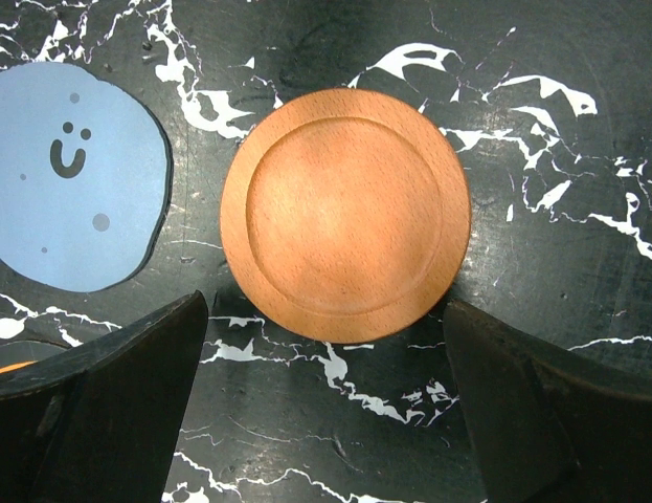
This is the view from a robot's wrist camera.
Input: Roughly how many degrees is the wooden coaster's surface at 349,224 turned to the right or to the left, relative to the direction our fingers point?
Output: 6 deg to the left.
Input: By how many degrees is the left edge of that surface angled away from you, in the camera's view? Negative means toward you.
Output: 2
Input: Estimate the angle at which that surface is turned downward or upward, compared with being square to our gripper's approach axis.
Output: 45 deg upward.
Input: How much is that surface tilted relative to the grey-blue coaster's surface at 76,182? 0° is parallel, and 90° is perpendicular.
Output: 1 deg.
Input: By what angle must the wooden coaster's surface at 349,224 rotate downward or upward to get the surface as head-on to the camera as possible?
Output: Turn it 1 deg upward.
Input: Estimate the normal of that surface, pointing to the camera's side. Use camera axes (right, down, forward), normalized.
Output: [-0.09, 0.09, -0.99]
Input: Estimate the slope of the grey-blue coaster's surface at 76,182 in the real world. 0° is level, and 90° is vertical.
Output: 0 deg.
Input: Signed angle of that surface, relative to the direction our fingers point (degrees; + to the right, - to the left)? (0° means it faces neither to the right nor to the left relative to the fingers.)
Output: -5
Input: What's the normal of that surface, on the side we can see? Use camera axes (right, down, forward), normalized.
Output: [-0.07, 0.09, -0.99]
